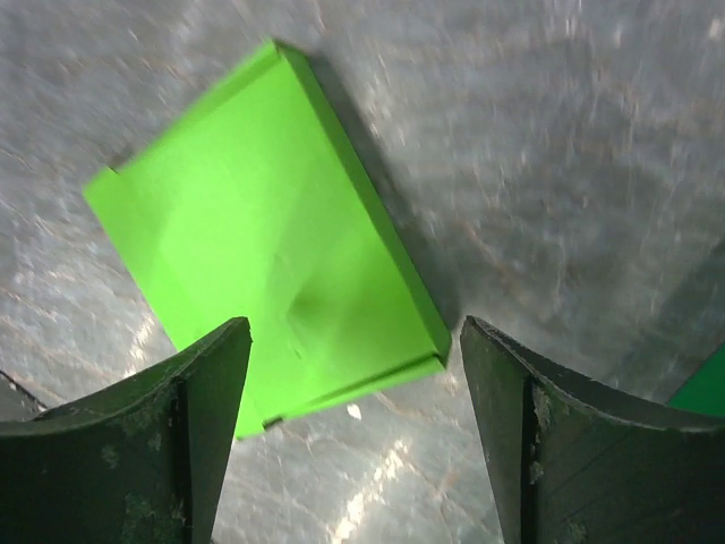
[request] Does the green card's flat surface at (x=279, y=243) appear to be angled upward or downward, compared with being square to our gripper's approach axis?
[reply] Upward.
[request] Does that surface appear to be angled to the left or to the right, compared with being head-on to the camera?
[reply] To the left.
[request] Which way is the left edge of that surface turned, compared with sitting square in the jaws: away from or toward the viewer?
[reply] Away from the viewer.
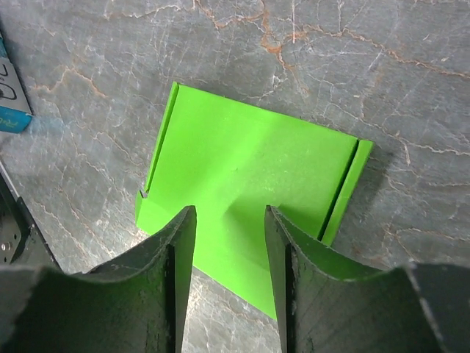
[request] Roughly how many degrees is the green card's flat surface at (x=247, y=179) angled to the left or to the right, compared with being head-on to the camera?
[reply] To the left by 27 deg.
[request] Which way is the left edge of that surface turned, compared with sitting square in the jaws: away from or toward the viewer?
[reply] Away from the viewer.
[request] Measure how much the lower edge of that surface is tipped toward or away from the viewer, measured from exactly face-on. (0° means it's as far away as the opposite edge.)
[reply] Away from the viewer by 1 deg.
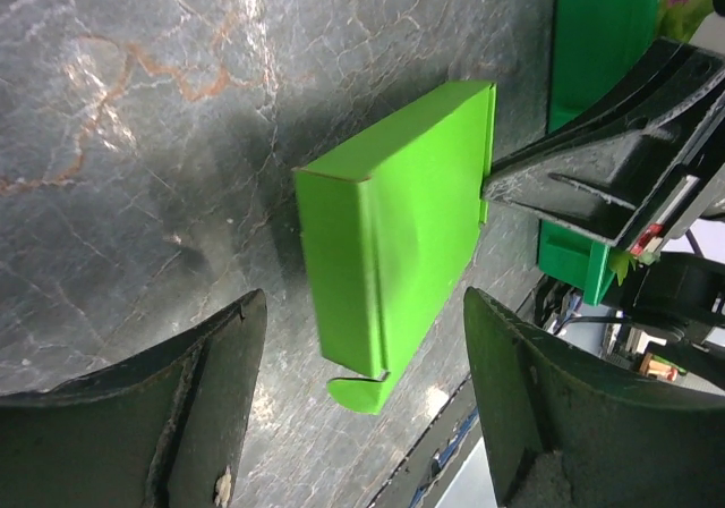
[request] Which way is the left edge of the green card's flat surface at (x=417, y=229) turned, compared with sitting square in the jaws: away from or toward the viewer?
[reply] Toward the viewer.
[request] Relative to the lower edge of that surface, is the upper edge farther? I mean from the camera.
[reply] No.
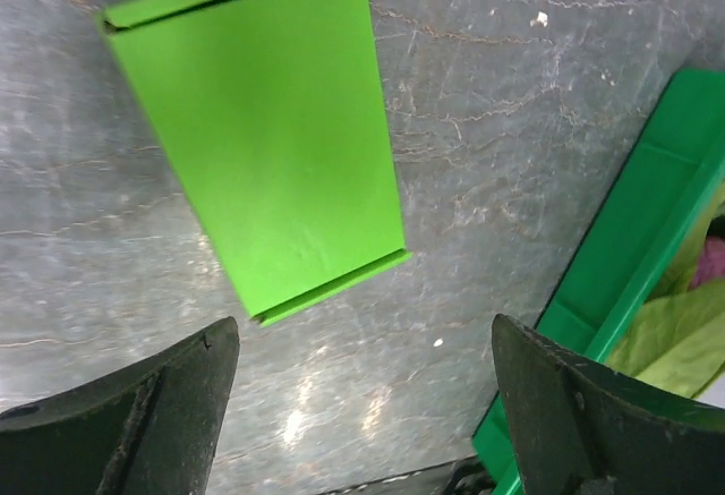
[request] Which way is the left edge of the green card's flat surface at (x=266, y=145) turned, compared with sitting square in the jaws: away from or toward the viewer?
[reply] Toward the viewer.
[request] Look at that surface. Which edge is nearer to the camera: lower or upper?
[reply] The upper edge.
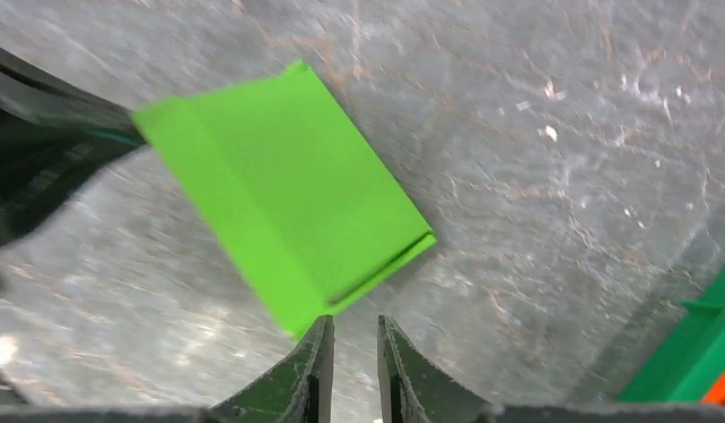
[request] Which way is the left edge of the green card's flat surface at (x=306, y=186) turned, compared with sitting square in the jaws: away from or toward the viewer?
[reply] Toward the viewer.
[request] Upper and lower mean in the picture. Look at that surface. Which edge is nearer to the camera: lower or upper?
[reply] The lower edge.
